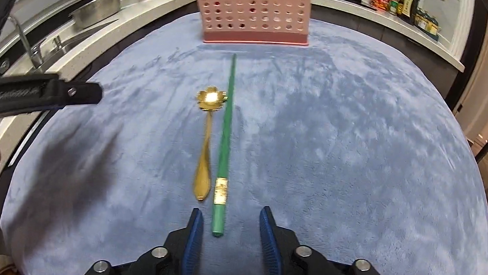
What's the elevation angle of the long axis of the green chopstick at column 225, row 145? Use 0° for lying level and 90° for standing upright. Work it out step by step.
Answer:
Ends: lower column 217, row 236; upper column 234, row 54
Axis, upper to lower (right, down, forward): (-0.01, 0.73, -0.68)
Up: (-0.04, -0.67, -0.74)
Result: 1 degree
